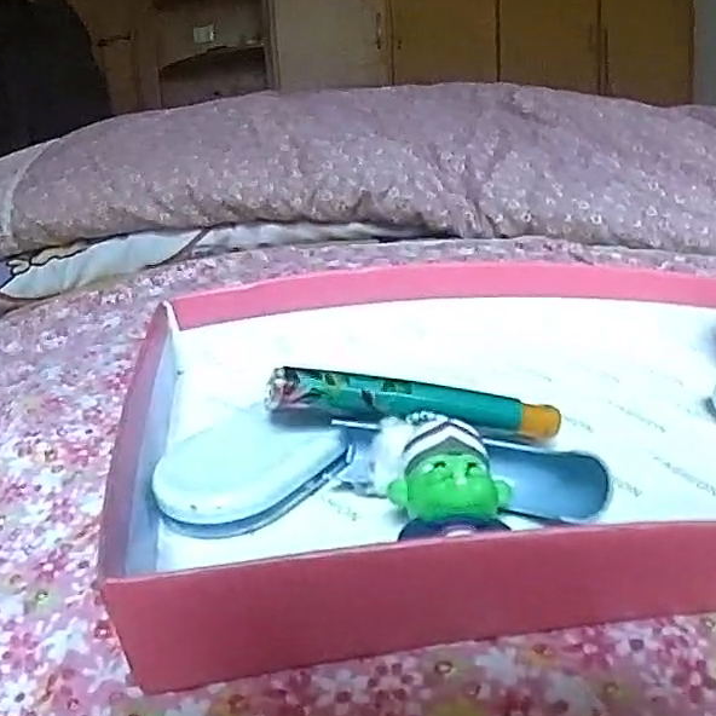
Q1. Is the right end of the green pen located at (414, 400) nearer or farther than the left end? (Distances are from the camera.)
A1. farther

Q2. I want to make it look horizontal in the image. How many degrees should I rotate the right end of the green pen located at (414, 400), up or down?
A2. turn it 7 degrees up

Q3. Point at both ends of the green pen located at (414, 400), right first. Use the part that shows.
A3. (560, 424) and (268, 387)

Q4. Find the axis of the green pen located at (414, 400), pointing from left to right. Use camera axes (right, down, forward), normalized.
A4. (0.97, 0.13, 0.20)

